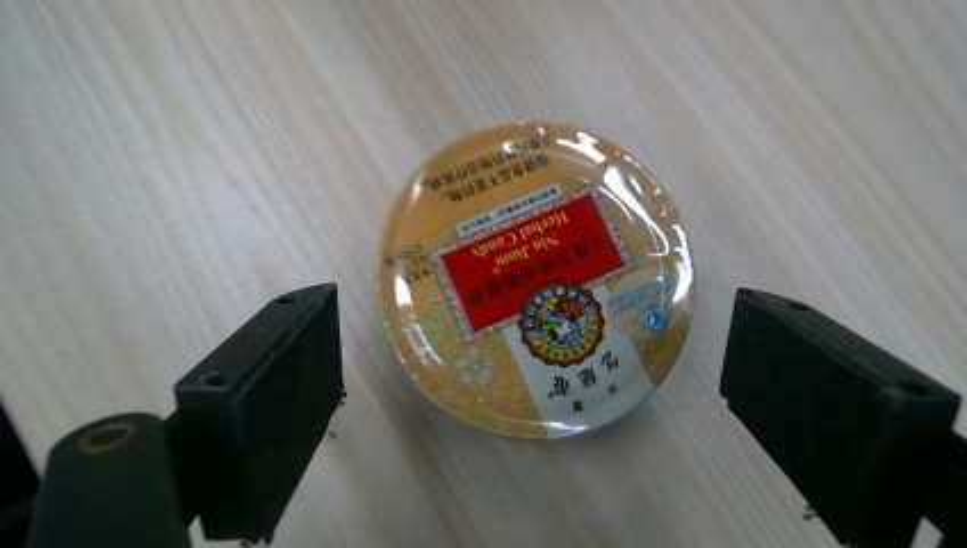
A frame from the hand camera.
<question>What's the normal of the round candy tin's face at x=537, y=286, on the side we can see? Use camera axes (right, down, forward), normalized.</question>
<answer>(0.06, -0.14, -0.99)</answer>
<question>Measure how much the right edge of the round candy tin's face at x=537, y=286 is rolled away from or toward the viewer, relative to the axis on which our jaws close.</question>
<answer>3 deg away</answer>
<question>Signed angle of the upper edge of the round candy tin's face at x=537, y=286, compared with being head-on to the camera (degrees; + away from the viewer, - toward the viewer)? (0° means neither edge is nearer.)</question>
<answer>6</answer>
